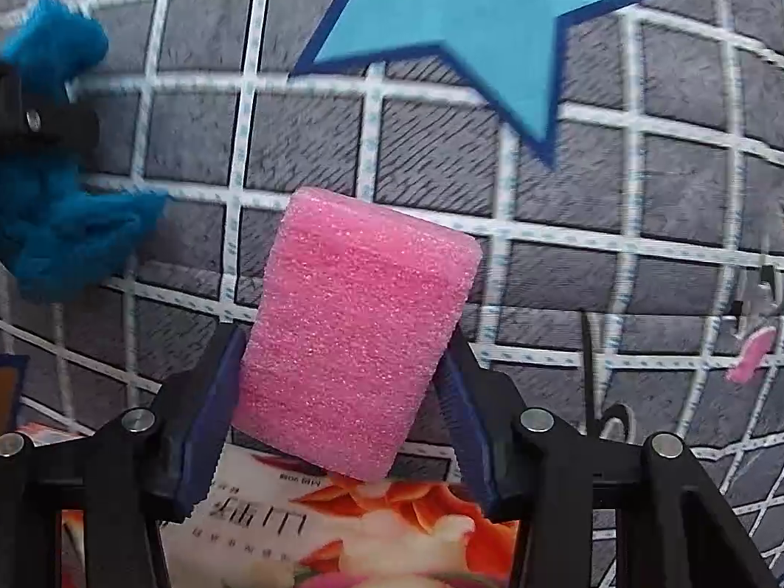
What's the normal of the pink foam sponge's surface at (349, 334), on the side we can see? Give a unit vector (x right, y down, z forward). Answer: x=-0.08, y=0.21, z=-0.97
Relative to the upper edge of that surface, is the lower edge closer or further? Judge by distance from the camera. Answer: further
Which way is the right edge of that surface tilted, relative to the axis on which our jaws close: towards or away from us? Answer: towards
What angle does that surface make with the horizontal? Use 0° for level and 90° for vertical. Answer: 1°
